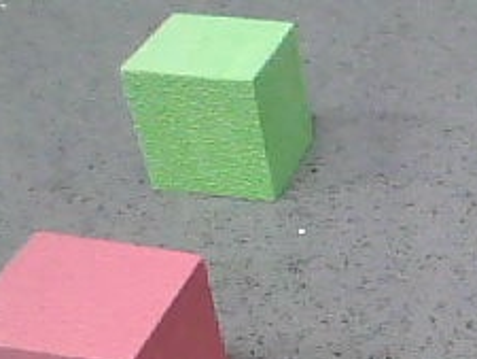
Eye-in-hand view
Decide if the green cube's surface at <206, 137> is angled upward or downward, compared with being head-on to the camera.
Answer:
Downward
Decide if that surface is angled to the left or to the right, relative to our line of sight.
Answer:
To the left
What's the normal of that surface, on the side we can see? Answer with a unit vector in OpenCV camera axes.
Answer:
[-0.33, 0.53, -0.78]
